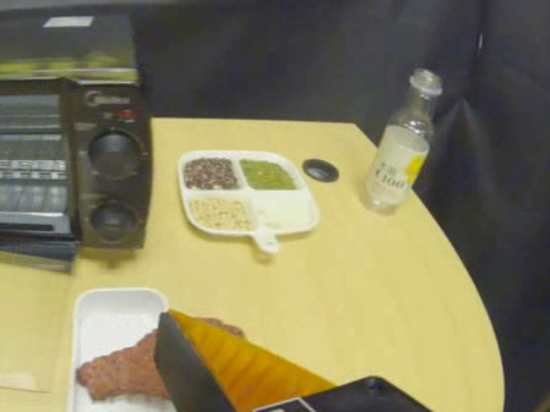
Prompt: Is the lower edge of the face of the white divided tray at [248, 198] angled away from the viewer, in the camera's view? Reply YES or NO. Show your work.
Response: Normal (right, down, forward): x=0.24, y=-0.72, z=-0.65
Result: NO

